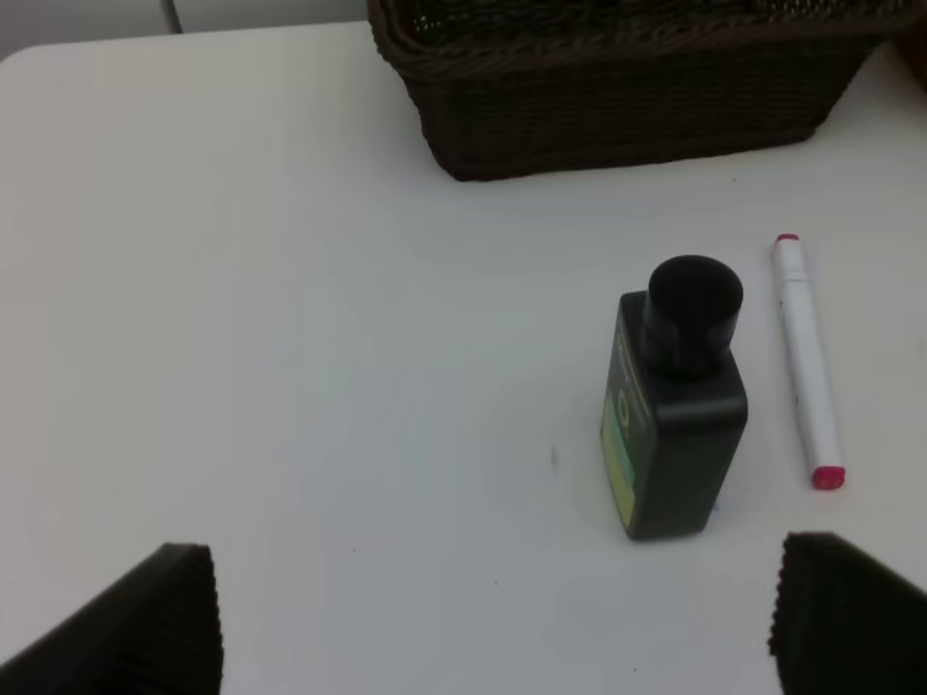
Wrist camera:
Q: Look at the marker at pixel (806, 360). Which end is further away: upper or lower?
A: The upper end
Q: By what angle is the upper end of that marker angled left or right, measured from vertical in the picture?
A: 11 degrees left
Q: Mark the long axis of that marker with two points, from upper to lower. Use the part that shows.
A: (783, 234) and (830, 489)
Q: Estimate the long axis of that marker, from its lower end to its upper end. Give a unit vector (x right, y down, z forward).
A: (0.09, -0.79, 0.61)
